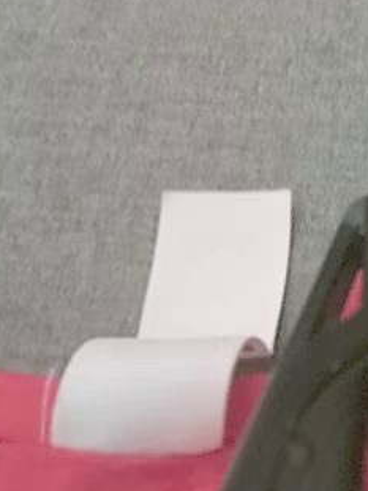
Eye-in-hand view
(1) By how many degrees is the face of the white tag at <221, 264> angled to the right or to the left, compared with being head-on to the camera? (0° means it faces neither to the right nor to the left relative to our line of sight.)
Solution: 14° to the left.
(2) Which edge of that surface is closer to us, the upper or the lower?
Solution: The lower edge.
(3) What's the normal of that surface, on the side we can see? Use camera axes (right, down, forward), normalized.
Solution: [-0.26, -0.45, -0.85]
